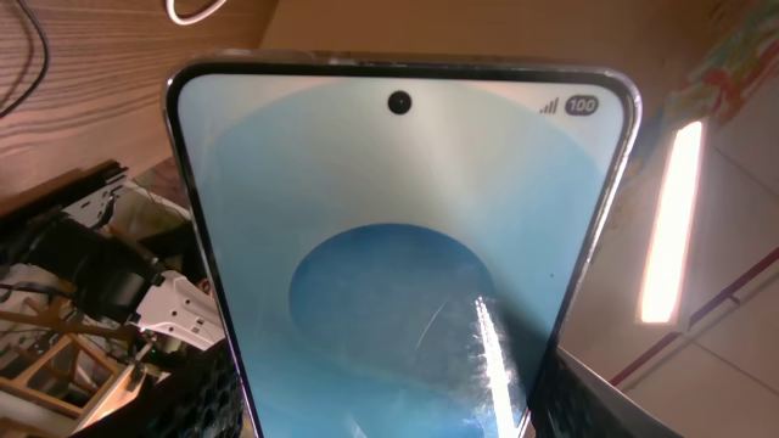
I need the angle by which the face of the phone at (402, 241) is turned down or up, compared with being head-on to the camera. 32° down
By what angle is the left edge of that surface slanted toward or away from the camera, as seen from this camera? 0°
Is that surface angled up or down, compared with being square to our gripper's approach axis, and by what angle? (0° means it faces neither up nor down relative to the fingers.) 3° down
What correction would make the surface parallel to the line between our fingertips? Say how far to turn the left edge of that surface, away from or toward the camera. turn it 1° toward the camera
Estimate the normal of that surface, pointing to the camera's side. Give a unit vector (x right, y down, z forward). (-0.03, 0.48, -0.88)
